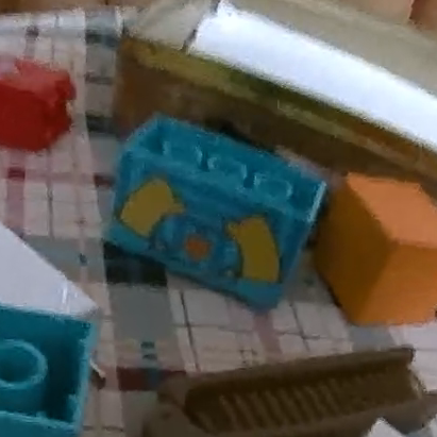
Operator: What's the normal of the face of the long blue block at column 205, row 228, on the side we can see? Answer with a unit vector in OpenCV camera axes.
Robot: x=-0.29, y=0.44, z=-0.85
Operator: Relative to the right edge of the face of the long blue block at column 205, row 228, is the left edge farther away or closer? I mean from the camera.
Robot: Farther away
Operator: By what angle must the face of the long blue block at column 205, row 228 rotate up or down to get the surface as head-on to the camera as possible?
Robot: Turn it 29 deg up
